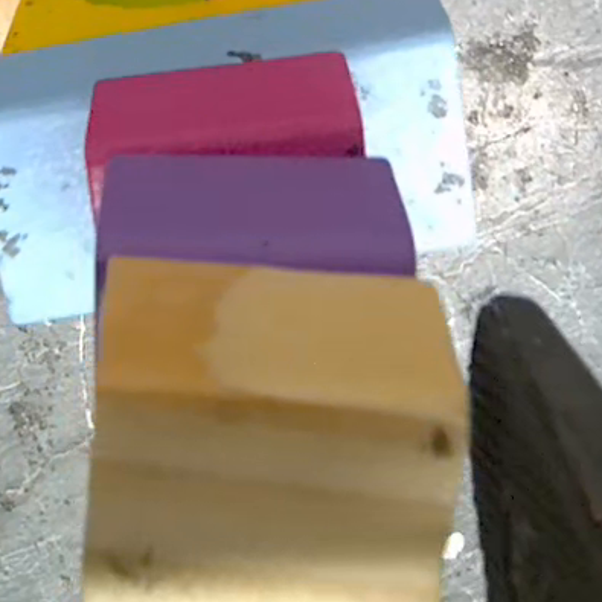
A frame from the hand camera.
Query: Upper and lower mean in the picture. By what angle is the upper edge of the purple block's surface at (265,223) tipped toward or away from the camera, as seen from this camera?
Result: 48° away from the camera
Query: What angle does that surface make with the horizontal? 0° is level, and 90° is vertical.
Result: 84°
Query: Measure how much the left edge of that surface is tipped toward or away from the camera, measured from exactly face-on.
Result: 1° away from the camera
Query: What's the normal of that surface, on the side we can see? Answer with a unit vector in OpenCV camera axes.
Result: [0.00, -0.71, -0.71]
